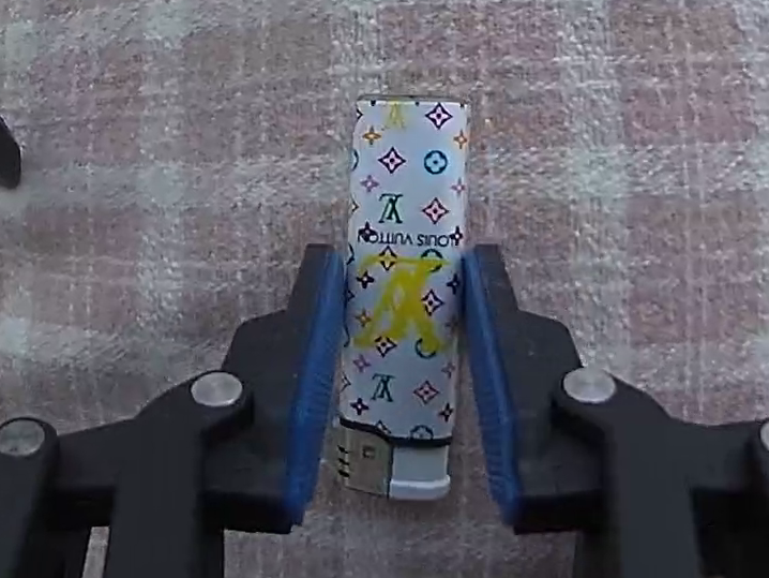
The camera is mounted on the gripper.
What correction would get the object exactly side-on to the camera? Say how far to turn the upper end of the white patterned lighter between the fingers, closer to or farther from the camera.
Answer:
Turn it 5° farther from the camera.
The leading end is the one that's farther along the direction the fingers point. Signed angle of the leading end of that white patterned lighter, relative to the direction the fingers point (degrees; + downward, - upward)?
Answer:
-62
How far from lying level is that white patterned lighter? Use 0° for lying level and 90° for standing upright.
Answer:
4°.
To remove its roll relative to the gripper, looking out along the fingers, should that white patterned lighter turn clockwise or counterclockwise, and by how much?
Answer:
Turn it 2° counterclockwise.
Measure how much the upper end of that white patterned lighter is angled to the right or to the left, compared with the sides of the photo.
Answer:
2° to the right.
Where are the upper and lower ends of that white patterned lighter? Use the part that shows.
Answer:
[409, 95] and [394, 502]
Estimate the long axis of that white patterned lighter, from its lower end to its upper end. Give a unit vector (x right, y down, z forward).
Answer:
(0.04, -1.00, -0.07)
